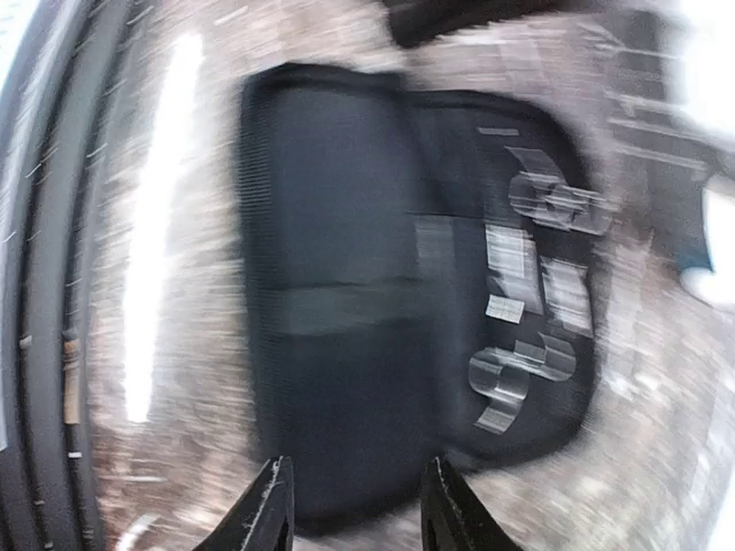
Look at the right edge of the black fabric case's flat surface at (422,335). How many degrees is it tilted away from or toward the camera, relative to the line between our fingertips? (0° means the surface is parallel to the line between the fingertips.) 14 degrees away
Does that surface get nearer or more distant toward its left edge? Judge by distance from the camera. Nearer
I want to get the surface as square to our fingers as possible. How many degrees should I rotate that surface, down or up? Turn it 27 degrees down
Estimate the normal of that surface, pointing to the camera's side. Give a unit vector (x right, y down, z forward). x=0.26, y=-0.02, z=-0.97
